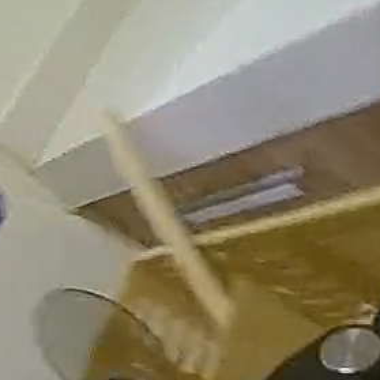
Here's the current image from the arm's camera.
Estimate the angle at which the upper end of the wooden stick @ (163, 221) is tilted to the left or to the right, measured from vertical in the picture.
32° left
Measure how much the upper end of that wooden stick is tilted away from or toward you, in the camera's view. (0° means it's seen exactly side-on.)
7° toward
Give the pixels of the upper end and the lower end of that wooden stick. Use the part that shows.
(102, 114) and (232, 324)
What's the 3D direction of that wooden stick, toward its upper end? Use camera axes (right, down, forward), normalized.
[-0.53, -0.84, -0.11]
